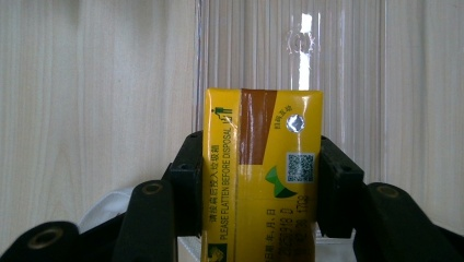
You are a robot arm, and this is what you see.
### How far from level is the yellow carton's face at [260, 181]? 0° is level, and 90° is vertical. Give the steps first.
Normal (right, down, forward): x=0.00, y=-0.01, z=-1.00
Up: x=0.06, y=-0.02, z=-1.00
Result: 3°

